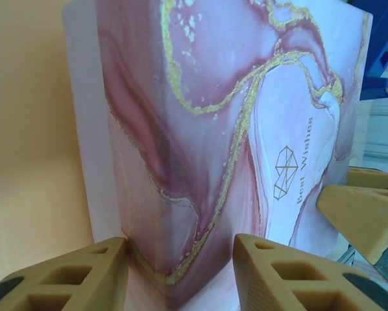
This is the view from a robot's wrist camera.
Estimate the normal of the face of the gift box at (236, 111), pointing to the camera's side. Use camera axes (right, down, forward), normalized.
[0.66, 0.17, -0.73]

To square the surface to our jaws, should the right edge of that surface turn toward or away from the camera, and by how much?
Turn it 38° toward the camera.

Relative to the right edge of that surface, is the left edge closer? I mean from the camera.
Yes.

